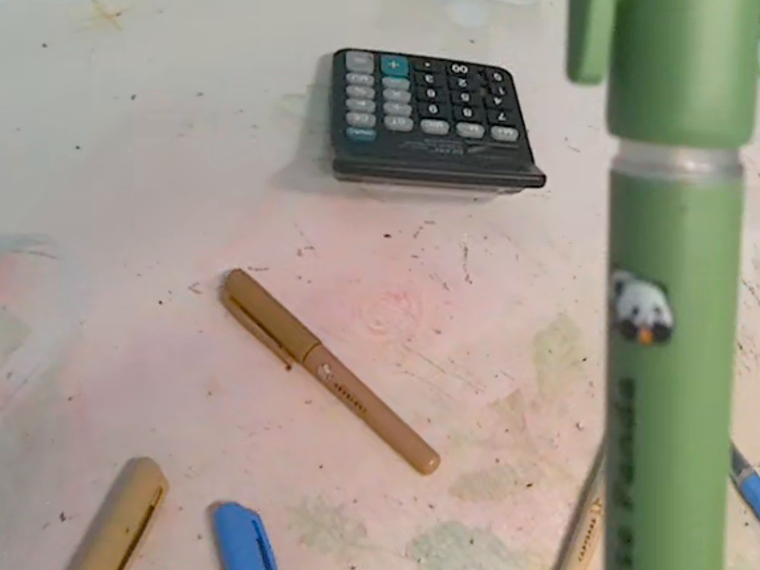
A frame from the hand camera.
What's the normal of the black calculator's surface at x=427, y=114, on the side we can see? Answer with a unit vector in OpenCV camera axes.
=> x=0.12, y=-0.70, z=-0.71
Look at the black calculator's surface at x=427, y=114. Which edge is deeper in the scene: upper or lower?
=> The upper edge
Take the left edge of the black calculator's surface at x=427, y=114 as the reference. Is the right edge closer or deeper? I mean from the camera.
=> Deeper
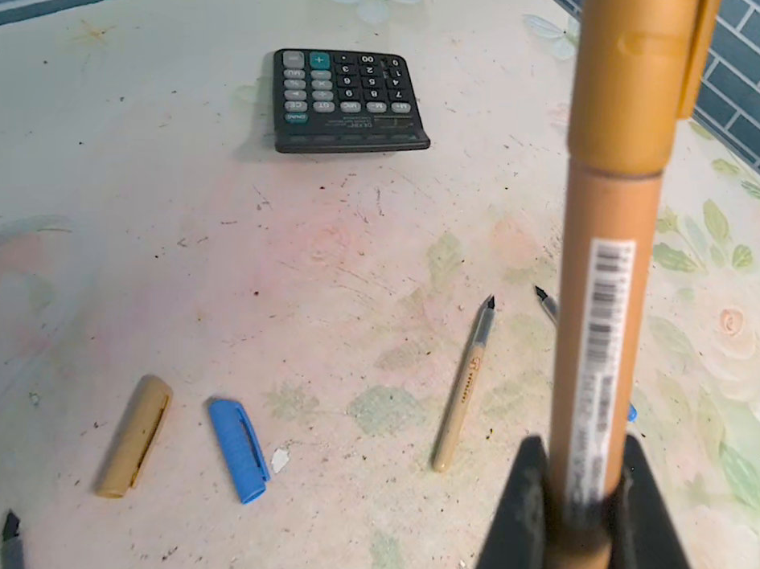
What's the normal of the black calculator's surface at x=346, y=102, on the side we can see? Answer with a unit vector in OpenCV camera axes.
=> x=0.07, y=-0.55, z=-0.83
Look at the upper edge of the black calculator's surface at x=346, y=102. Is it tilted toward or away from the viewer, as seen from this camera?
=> Away from the viewer
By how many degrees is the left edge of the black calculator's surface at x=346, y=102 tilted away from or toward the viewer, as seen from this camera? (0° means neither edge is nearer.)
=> Toward the viewer by 6 deg
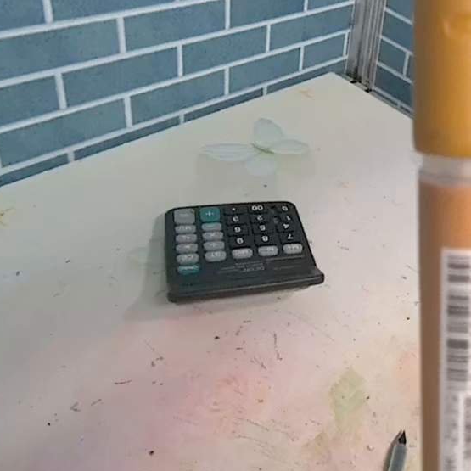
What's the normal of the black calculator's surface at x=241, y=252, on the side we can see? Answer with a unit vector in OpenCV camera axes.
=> x=0.00, y=-0.82, z=-0.57
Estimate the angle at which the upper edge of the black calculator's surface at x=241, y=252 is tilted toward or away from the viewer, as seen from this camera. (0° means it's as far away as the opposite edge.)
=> Away from the viewer by 54 deg
